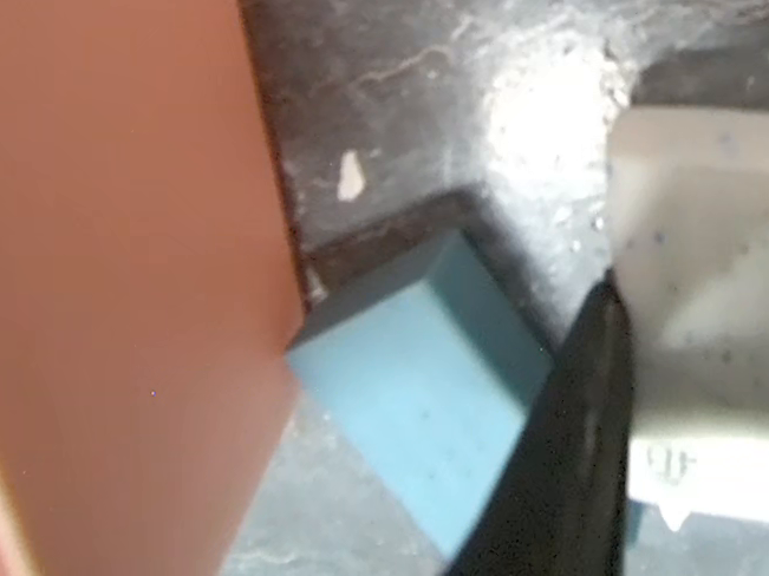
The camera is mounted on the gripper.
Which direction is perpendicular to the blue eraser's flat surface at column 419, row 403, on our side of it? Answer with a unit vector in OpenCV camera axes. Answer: [-0.45, 0.63, -0.63]
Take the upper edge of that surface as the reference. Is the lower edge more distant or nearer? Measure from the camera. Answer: more distant
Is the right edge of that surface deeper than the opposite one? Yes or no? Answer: no
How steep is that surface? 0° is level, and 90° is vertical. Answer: 1°
